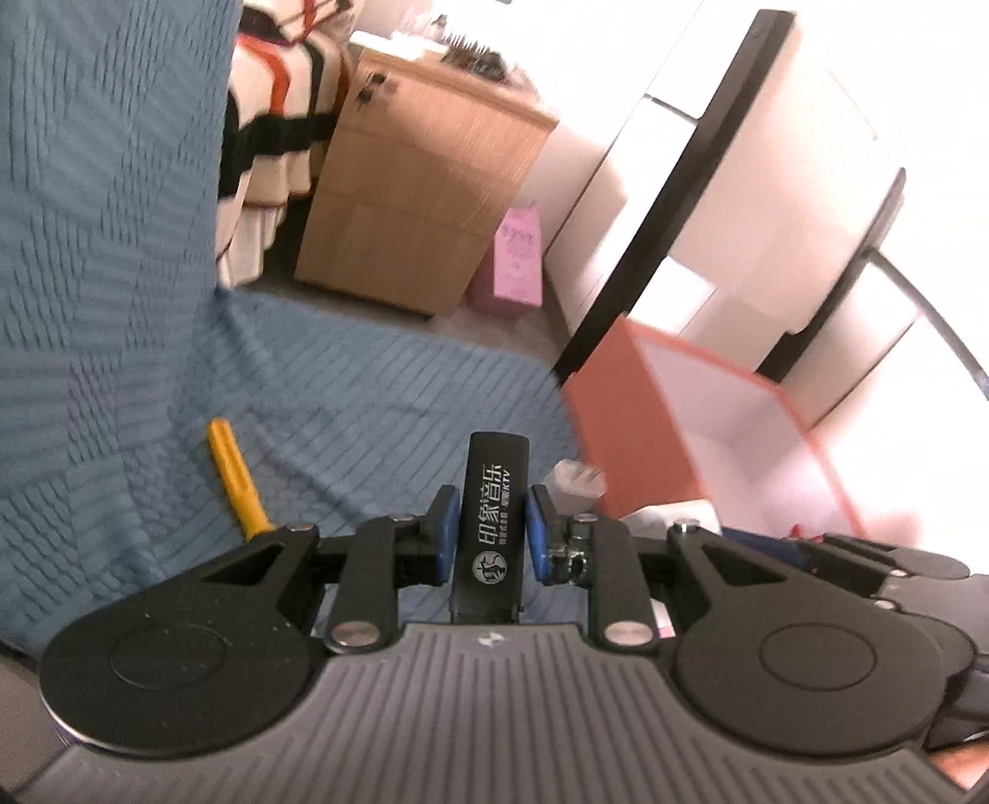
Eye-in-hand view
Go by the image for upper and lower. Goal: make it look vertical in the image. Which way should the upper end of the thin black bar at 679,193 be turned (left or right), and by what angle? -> turn it 30° left
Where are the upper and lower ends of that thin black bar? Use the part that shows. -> 782,7 and 562,383
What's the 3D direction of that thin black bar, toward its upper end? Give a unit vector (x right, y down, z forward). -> [0.42, -0.73, -0.54]
